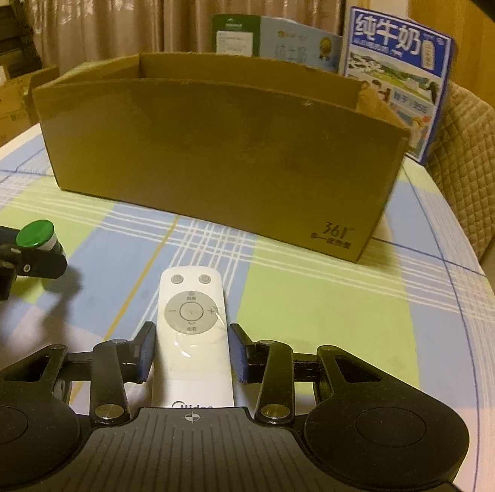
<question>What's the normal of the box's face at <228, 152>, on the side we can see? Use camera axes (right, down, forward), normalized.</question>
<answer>(-0.25, 0.66, -0.71)</answer>
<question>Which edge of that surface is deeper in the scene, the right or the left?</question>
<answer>the left edge</answer>
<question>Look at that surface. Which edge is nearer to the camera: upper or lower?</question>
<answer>the upper edge</answer>
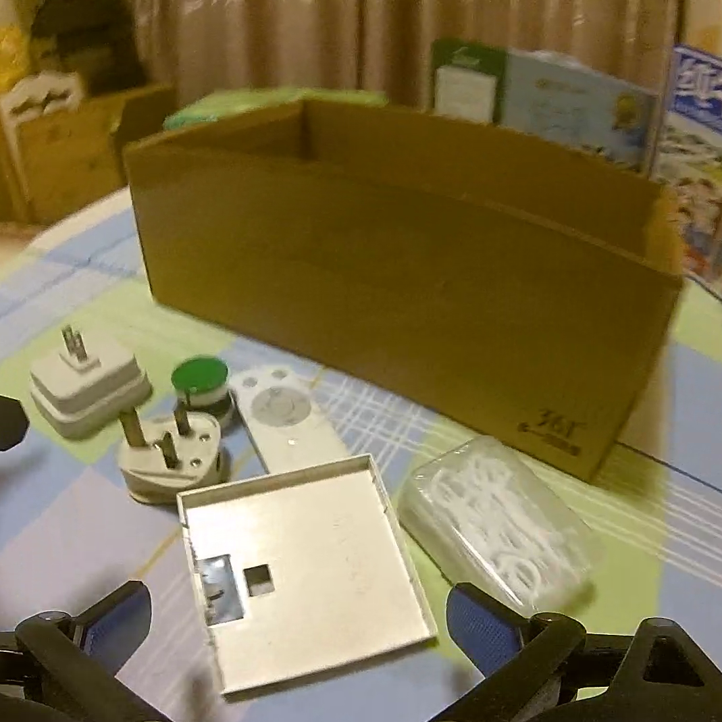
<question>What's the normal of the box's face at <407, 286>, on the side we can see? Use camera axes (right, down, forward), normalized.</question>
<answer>(-0.49, 0.52, -0.70)</answer>
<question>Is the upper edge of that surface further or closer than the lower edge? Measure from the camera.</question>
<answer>closer</answer>
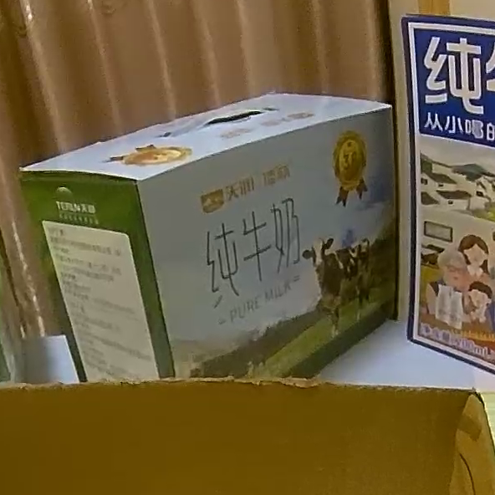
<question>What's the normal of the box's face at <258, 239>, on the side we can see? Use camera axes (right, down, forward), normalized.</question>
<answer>(0.75, 0.16, -0.64)</answer>
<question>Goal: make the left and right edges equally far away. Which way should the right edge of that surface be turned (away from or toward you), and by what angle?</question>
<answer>turn it 50° toward me</answer>
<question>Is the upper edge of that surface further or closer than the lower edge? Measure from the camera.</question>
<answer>closer</answer>
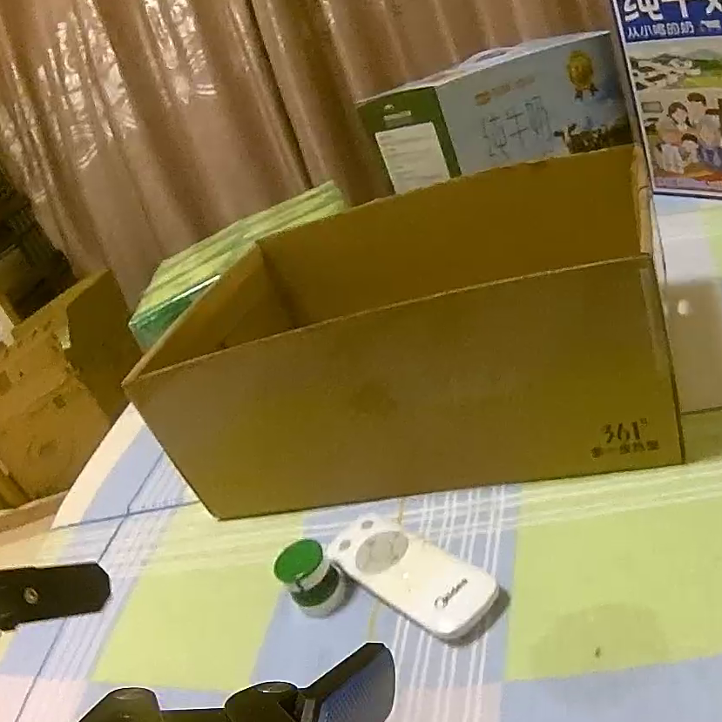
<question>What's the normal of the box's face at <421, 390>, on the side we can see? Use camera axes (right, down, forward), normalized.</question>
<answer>(-0.30, 0.57, -0.77)</answer>
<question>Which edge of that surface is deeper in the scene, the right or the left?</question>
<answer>the left edge</answer>
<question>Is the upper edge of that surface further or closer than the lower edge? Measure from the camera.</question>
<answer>closer</answer>
